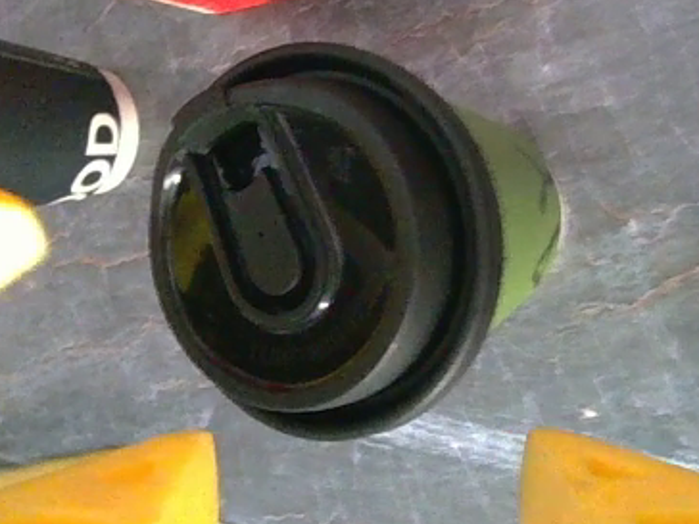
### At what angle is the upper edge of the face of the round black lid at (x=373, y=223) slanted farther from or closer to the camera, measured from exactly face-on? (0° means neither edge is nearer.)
Closer by 6 degrees.

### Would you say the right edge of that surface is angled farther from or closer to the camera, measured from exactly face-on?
Closer.

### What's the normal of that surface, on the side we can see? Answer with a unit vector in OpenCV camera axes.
[-0.48, 0.14, -0.87]

